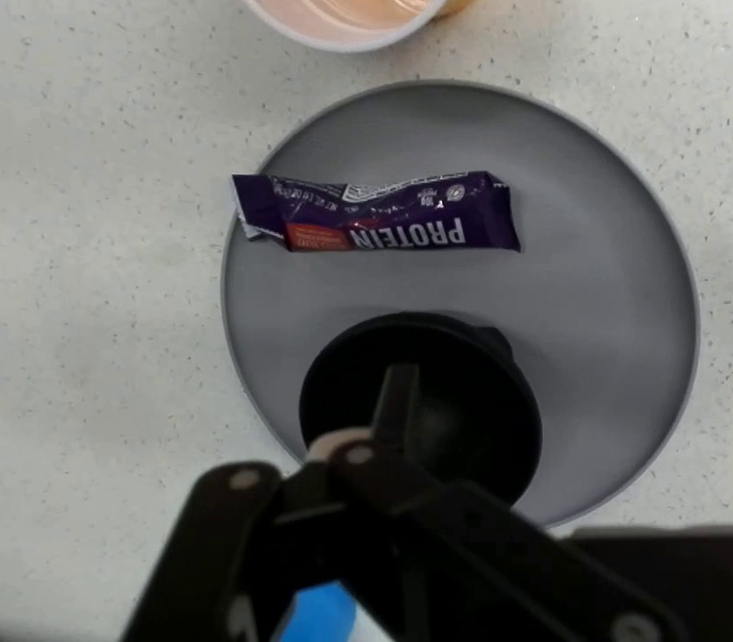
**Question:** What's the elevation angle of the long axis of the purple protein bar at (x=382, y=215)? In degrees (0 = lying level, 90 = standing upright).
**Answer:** 1°.

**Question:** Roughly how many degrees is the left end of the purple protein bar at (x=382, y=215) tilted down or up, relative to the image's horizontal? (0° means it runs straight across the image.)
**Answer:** 1° down.

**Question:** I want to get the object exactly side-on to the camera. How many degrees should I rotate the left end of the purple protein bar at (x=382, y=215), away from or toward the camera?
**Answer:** Turn it 20° toward the camera.

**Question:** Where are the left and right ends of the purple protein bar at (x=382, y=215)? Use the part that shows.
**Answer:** (x=234, y=218) and (x=521, y=211)

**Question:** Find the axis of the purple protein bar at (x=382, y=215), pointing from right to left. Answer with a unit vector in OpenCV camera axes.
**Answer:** (-0.94, -0.01, 0.35)

